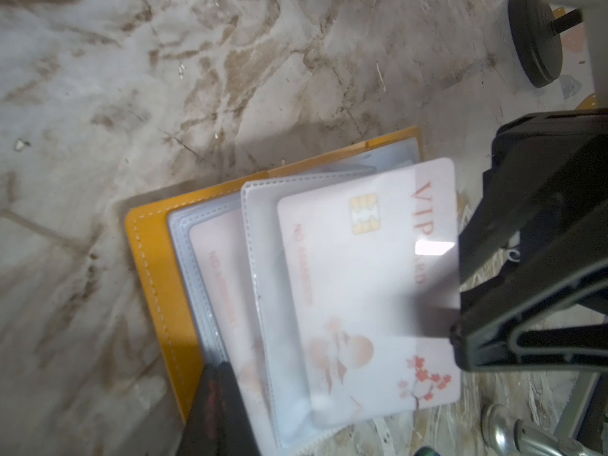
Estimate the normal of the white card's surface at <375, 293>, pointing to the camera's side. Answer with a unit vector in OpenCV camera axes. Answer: (0.31, 0.17, -0.93)
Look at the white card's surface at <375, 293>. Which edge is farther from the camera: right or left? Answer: right
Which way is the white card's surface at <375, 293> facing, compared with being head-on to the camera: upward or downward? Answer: down
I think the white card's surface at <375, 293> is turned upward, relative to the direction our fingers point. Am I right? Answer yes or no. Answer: yes
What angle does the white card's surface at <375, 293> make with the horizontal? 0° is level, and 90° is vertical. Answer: 32 degrees
